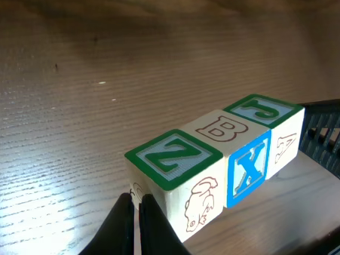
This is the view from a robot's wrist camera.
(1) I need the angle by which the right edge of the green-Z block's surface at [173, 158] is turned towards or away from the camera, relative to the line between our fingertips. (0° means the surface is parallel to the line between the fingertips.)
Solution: 7° towards the camera
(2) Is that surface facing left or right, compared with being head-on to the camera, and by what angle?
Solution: 2° left
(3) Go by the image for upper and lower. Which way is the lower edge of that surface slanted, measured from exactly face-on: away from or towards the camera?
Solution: towards the camera
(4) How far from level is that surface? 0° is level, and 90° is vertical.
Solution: 76°
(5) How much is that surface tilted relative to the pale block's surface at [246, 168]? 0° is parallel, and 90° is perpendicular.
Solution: 82°
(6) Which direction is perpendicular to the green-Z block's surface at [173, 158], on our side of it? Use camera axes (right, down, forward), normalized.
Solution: (-0.04, -0.84, -0.54)
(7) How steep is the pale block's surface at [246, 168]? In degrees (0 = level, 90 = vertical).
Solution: 8°
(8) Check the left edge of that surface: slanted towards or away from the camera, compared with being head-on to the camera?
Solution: towards the camera
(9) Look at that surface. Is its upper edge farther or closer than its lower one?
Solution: closer
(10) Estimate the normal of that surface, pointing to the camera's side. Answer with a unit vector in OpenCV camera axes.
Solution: (0.63, 0.27, -0.73)
